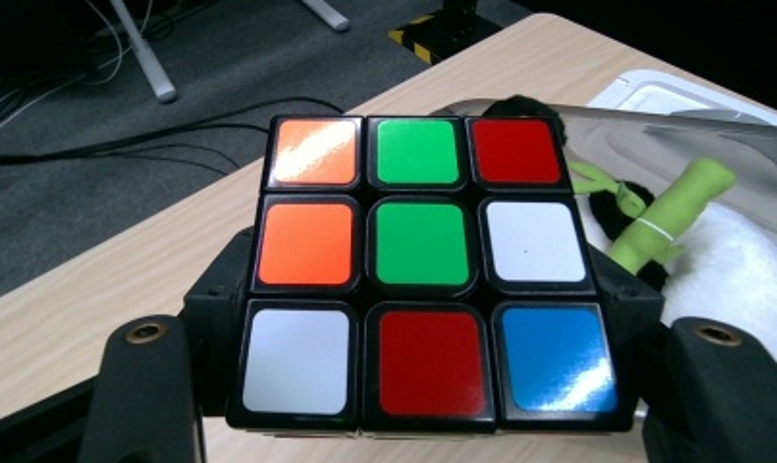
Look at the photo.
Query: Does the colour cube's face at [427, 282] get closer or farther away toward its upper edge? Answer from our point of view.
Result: Farther away
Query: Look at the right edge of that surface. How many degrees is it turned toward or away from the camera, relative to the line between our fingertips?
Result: Toward by 1 degree
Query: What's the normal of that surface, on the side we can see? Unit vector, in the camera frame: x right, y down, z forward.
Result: [0.02, -0.47, -0.88]
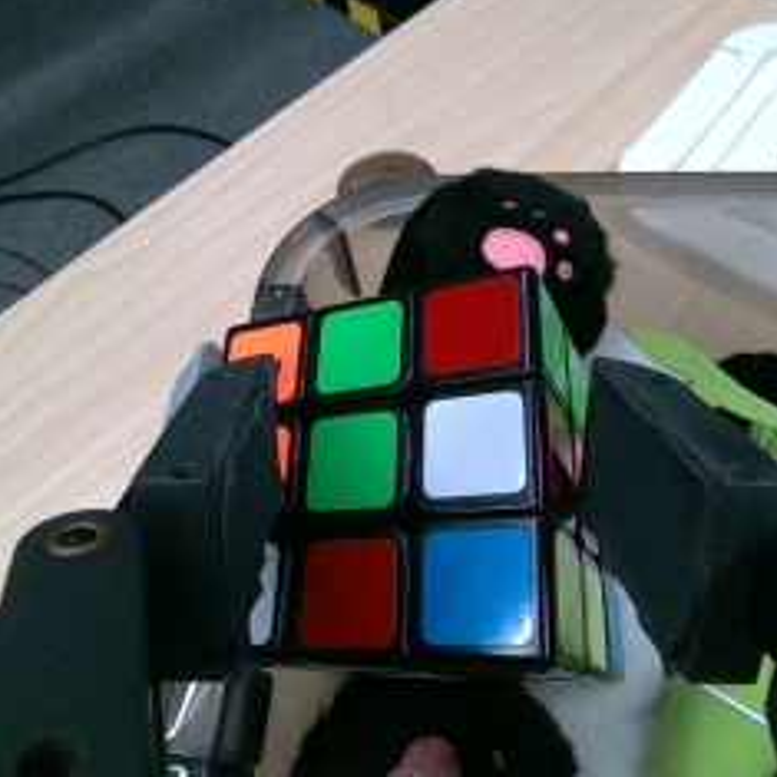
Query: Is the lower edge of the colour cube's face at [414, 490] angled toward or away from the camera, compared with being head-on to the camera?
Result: Toward
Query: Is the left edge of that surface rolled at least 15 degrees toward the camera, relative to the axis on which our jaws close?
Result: No
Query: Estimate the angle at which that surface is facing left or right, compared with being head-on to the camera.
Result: Left by 22 degrees
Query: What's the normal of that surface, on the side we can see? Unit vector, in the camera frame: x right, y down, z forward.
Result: [-0.39, -0.41, -0.82]
